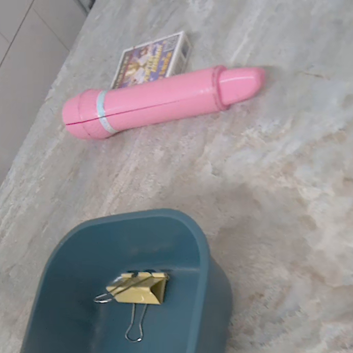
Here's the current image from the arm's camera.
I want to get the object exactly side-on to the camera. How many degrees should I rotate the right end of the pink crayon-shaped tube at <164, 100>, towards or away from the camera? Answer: turn it away from the camera by 36°
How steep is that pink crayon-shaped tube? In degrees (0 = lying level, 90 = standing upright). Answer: 4°
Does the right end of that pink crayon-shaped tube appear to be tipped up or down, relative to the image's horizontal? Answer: up
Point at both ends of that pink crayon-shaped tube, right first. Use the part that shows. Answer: <264, 78> and <63, 121>
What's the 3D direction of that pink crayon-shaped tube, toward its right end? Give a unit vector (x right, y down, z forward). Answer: (0.83, -0.07, -0.55)
